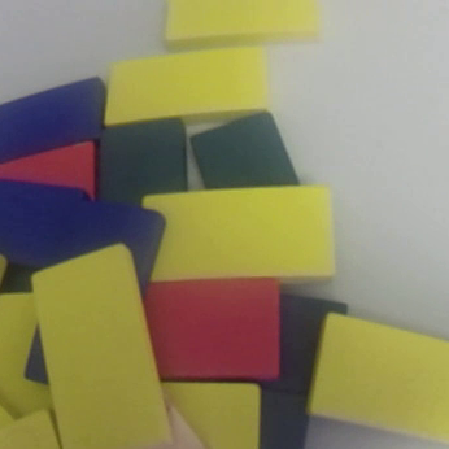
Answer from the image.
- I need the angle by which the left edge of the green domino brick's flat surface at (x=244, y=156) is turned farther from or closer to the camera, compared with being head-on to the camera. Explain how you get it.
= Normal (right, down, forward): (-0.17, -0.40, -0.90)
Result: 9 deg farther
